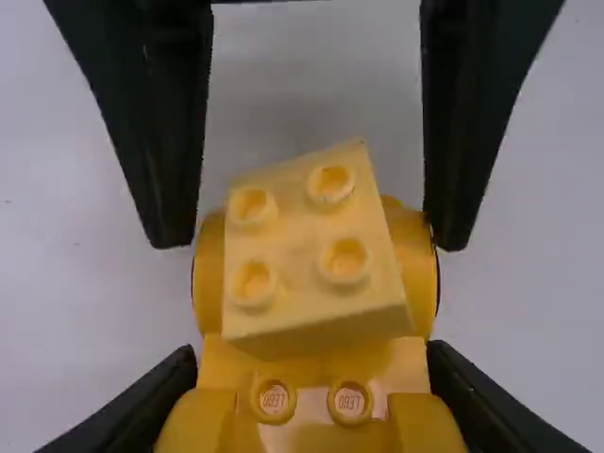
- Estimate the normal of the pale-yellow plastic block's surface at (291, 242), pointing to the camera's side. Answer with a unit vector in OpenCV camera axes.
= x=-0.22, y=-0.43, z=-0.88
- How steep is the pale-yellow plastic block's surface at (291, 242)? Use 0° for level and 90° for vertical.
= 12 degrees
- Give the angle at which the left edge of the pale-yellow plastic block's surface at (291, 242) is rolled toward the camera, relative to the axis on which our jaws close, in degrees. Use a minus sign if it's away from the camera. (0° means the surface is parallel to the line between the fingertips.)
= -11
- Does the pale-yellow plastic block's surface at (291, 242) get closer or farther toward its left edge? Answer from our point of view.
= farther
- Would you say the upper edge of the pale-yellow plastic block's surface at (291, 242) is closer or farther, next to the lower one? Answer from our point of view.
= farther
